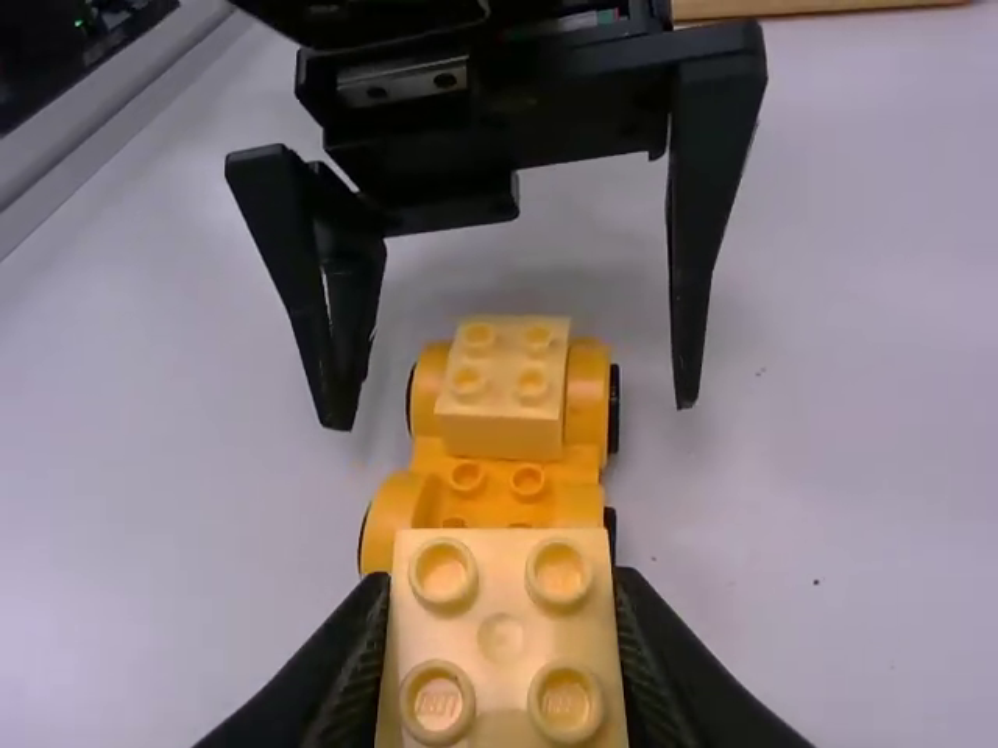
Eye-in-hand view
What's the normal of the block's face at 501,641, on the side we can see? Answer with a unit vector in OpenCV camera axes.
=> [-0.03, -0.61, -0.79]
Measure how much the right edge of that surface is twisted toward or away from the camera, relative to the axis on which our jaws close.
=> Toward by 1°.
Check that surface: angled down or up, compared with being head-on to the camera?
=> Up.
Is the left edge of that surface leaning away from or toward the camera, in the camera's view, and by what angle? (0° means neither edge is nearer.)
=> Away by 2°.
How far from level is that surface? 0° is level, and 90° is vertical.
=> 6°.
